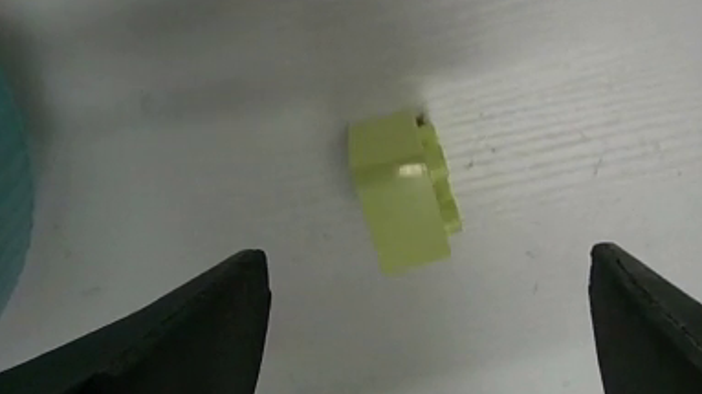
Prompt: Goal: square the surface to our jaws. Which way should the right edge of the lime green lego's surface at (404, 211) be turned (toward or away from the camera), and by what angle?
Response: Turn it toward the camera by 6°

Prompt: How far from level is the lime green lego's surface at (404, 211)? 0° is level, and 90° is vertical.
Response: 6°

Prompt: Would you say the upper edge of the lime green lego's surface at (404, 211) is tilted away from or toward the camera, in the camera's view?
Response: Toward

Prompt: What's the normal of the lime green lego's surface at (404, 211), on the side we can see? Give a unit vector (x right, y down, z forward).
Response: (-0.02, 0.52, -0.85)

